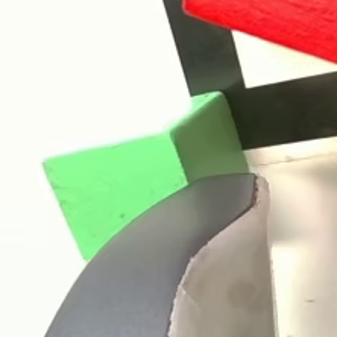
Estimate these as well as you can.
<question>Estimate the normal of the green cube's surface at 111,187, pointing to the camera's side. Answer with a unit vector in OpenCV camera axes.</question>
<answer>(-0.40, 0.35, -0.84)</answer>
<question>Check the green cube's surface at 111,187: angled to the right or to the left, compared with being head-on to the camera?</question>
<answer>Left</answer>
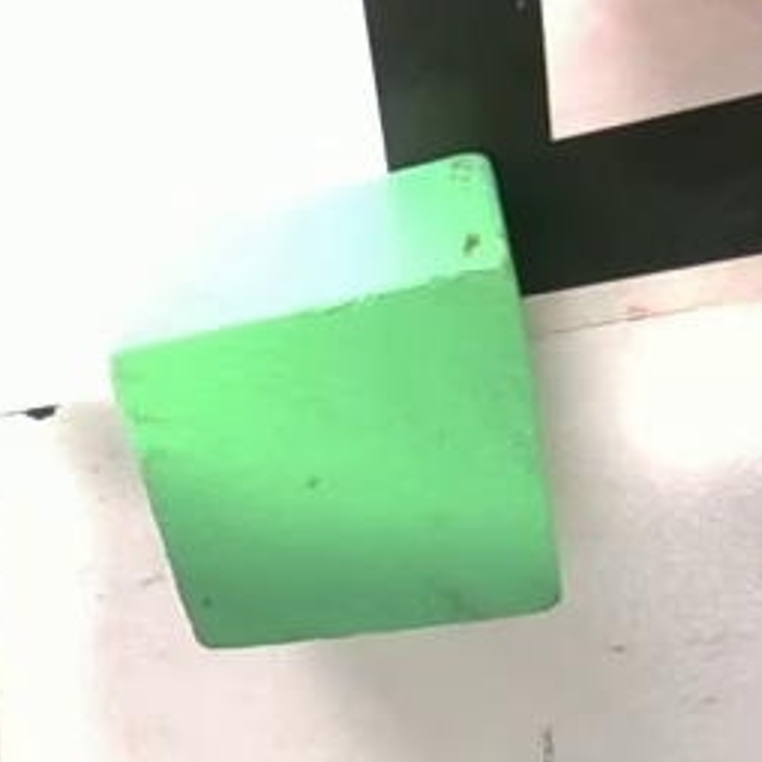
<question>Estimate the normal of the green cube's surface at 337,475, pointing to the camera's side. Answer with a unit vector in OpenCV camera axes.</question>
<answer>(-0.01, 0.41, -0.91)</answer>
